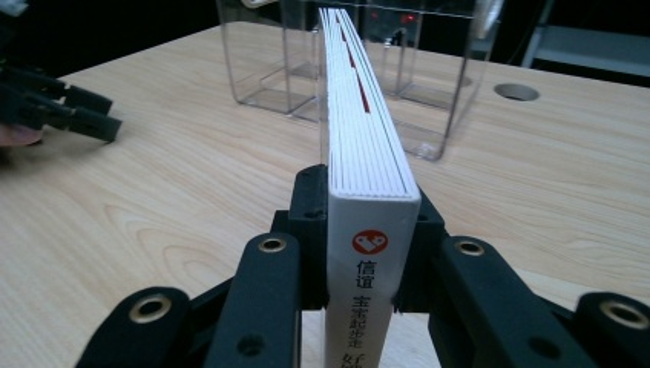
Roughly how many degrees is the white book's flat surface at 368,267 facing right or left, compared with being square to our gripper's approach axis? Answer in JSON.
{"direction": "left", "degrees": 1}

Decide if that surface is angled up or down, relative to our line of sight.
Down

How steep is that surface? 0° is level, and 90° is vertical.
82 deg

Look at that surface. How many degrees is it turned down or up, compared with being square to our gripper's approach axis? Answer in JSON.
{"direction": "down", "degrees": 14}

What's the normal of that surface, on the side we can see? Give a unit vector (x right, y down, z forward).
[-0.01, 0.53, -0.85]

